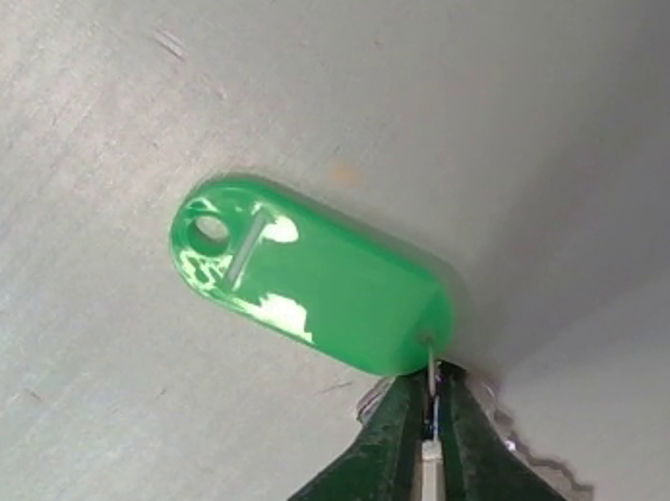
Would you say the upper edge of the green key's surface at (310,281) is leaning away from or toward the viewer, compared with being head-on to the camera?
toward

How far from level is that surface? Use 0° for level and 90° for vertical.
2°

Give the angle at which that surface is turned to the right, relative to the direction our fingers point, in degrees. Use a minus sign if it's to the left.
-1

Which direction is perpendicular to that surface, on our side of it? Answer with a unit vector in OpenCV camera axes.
[-0.11, 0.47, -0.88]

